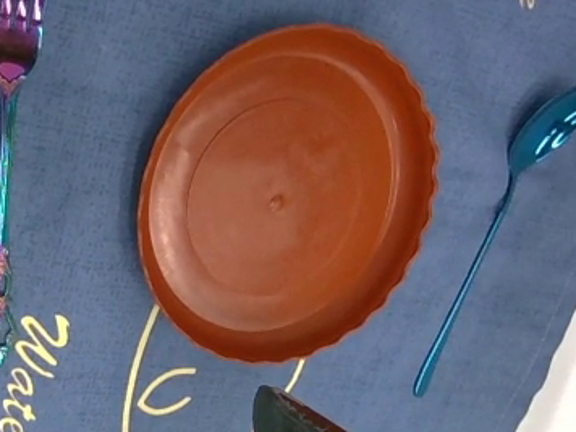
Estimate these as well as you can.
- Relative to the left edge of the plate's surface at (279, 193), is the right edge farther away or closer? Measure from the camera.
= farther away
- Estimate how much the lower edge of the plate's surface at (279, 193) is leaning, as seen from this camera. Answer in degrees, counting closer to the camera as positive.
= -13
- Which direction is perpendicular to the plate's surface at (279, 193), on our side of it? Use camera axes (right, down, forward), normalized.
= [0.55, 0.22, -0.80]
